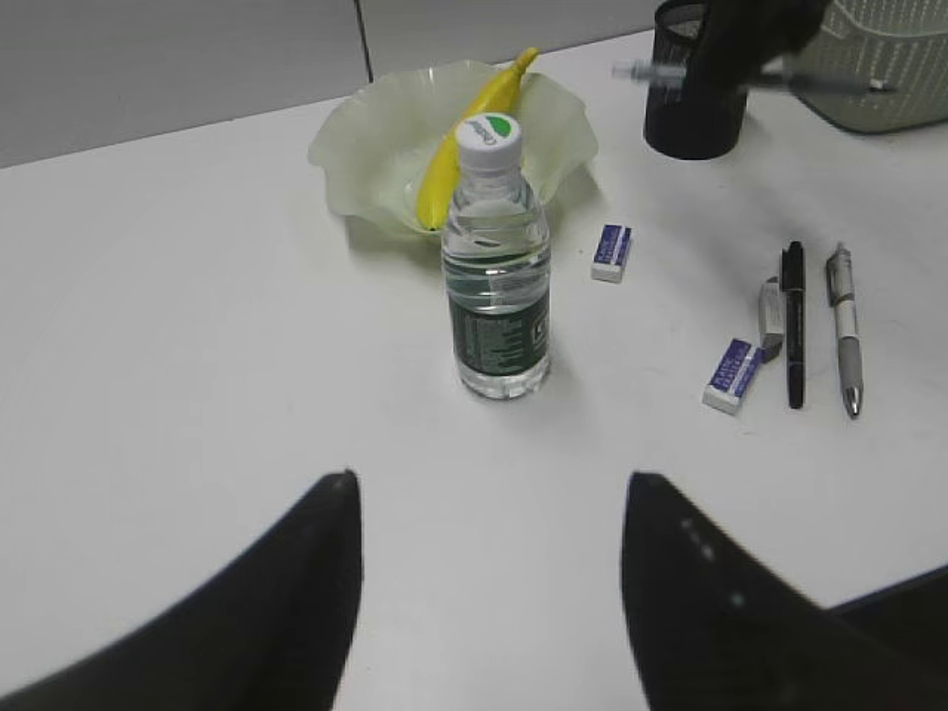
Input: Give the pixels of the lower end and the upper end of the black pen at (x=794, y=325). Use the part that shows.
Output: (x=797, y=408) and (x=792, y=242)
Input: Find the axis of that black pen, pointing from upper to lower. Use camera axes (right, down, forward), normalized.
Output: (-0.25, 0.77, -0.59)
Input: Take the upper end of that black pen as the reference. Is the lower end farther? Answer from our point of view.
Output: no
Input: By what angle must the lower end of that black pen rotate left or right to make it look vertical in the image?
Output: turn it 2° left
